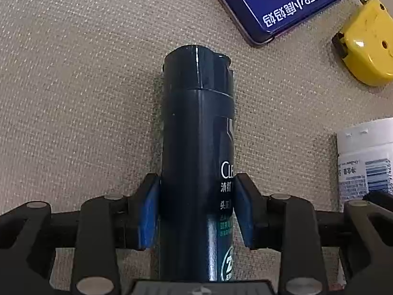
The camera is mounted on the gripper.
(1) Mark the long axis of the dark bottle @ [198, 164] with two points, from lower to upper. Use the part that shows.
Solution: [195, 282] and [201, 45]
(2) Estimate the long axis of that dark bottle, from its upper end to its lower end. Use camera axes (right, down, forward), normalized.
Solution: x=-0.03, y=0.99, z=-0.11
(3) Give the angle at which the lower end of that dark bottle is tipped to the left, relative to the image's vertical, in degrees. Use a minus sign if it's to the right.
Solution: 1
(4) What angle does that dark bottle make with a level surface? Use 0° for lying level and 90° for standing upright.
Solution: 2 degrees.
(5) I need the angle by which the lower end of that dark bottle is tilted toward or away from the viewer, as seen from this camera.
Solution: 4 degrees toward the viewer.
